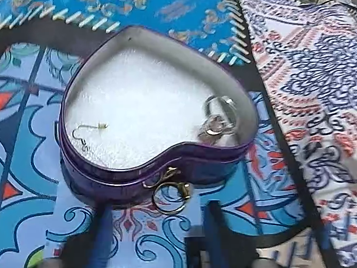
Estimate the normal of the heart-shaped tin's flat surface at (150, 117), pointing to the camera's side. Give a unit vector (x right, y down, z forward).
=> x=0.16, y=-0.62, z=-0.77
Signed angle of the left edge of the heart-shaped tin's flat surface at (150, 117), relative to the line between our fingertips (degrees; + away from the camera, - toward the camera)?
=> -6
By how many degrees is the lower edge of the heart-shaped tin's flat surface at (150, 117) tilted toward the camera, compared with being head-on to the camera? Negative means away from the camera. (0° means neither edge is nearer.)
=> 41
